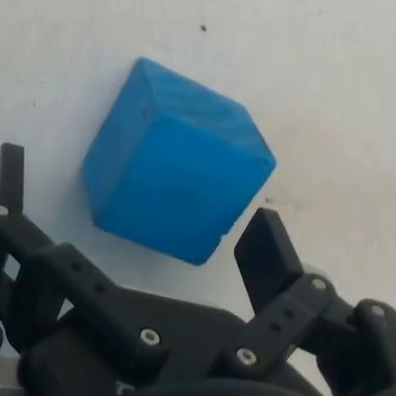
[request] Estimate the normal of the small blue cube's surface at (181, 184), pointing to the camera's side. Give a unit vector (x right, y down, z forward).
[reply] x=0.17, y=0.52, z=-0.84
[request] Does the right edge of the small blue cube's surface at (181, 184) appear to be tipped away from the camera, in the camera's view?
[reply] yes
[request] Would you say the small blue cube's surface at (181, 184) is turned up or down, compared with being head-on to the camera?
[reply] down
